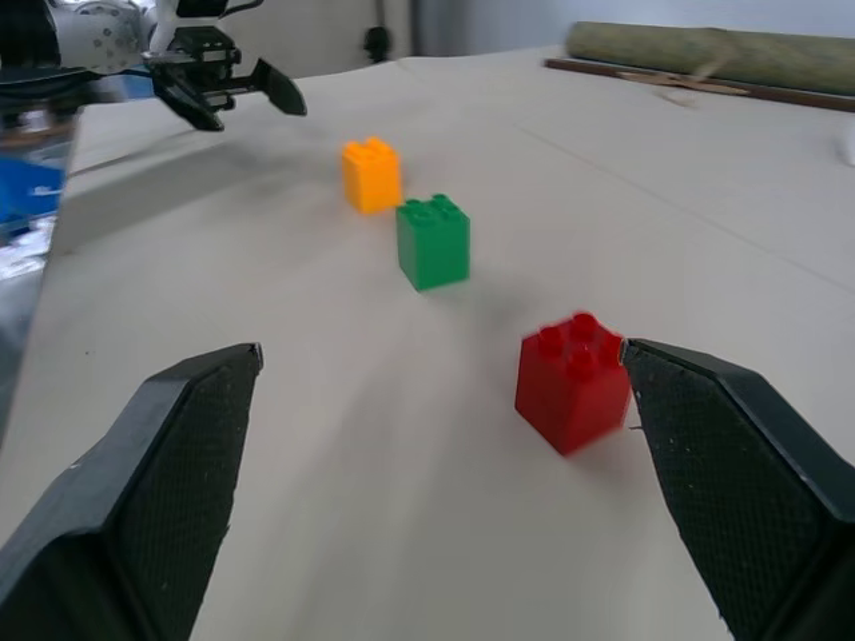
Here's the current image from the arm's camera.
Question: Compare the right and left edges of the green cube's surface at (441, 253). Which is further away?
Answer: right

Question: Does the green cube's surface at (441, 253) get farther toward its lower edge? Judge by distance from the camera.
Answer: yes

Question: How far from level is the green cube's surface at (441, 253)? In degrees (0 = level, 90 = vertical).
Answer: 90°

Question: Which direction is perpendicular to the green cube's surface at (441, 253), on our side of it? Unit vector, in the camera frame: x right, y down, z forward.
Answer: [0.37, 0.55, -0.75]

